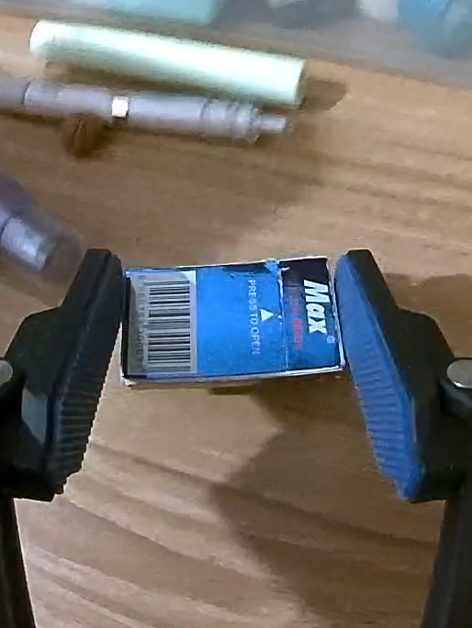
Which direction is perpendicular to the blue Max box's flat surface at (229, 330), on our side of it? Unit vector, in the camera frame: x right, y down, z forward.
x=0.05, y=-0.30, z=-0.95
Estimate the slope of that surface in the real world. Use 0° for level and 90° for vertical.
10°
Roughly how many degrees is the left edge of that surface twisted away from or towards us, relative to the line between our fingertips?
towards us by 2°
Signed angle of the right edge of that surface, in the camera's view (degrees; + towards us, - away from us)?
-3
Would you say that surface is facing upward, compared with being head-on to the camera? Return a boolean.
true
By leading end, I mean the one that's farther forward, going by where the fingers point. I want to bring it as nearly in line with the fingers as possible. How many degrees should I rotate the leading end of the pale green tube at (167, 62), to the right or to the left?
turn it to the right by 68°
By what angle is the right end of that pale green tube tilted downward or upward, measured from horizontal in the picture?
downward by 11°
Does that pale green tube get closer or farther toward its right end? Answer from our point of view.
closer
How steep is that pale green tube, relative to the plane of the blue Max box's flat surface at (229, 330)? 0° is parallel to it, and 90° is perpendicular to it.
9°
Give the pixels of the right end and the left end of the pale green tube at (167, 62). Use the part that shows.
(304, 90) and (30, 35)
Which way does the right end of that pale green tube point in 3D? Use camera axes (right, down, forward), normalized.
x=0.92, y=0.31, z=-0.21
